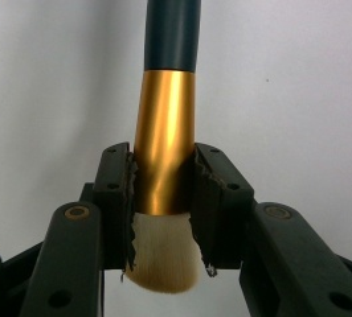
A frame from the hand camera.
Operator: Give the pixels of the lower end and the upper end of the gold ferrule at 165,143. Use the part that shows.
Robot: 163,215 and 167,70
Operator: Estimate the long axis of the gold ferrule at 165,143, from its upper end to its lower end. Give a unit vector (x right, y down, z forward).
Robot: (-0.03, 1.00, 0.01)
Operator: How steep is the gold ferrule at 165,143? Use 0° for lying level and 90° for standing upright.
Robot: 13 deg
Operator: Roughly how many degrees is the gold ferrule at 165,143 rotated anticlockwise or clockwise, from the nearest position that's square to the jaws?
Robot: clockwise by 2 deg
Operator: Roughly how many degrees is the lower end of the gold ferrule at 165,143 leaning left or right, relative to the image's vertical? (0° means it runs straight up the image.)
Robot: left by 2 deg
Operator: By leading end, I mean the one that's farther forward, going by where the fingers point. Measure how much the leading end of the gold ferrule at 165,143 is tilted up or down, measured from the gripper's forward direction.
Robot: up by 73 deg
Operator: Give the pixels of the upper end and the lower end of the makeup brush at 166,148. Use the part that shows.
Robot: 173,0 and 159,291
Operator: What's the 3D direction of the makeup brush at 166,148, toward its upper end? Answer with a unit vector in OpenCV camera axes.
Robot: (0.05, -1.00, -0.02)
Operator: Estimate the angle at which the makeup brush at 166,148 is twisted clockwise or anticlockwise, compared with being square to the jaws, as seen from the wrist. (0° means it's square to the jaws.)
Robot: clockwise by 3 deg
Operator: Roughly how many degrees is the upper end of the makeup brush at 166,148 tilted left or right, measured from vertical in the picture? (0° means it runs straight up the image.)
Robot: right by 3 deg
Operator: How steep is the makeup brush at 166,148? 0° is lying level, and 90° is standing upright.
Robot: 12 deg
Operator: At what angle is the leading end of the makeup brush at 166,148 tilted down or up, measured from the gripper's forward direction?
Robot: up by 74 deg
